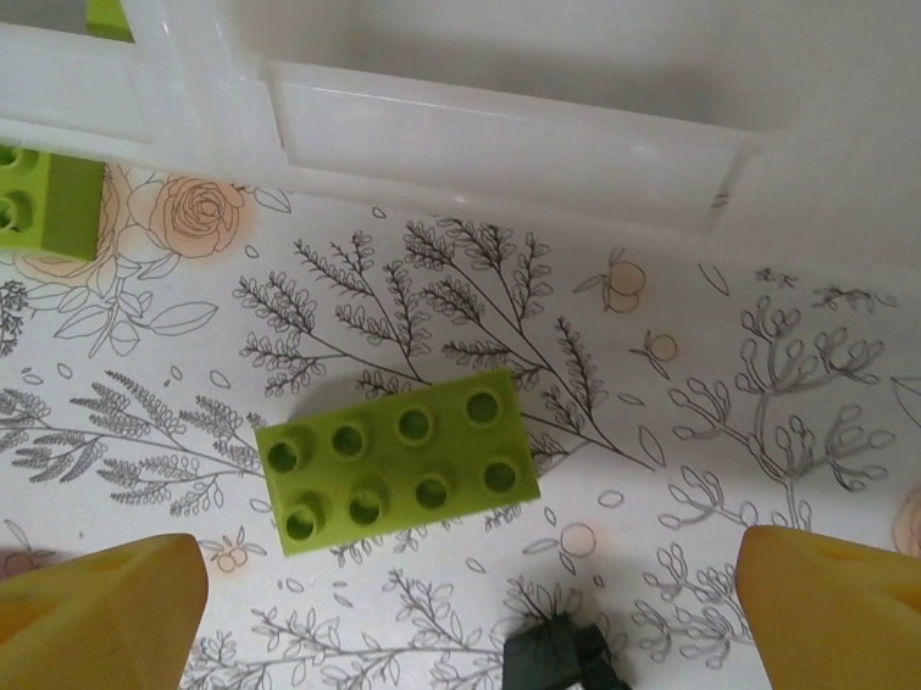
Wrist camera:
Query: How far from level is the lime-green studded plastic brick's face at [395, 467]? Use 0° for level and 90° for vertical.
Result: 1 deg
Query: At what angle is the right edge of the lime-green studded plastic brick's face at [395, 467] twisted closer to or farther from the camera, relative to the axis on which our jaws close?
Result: closer by 5 deg
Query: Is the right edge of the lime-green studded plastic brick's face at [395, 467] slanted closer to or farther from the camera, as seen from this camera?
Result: closer
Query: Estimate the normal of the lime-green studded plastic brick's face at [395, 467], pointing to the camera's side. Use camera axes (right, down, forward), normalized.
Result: x=-0.10, y=0.00, z=-1.00
